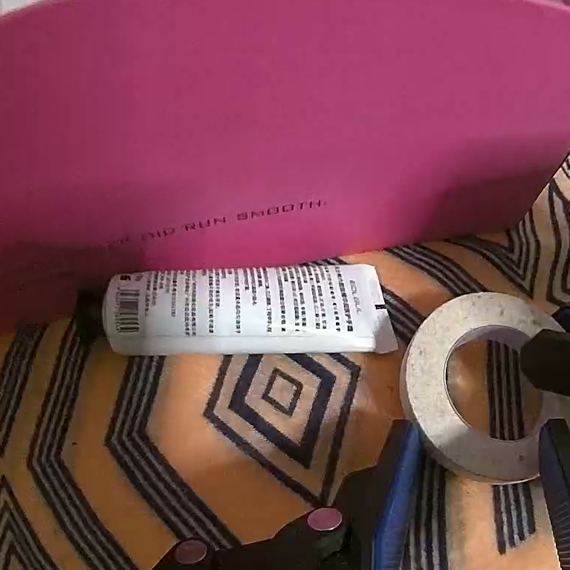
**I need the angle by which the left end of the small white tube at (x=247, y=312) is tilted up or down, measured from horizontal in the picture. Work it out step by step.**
Ends: left (x=102, y=318); right (x=395, y=306)
Result: 2 degrees down

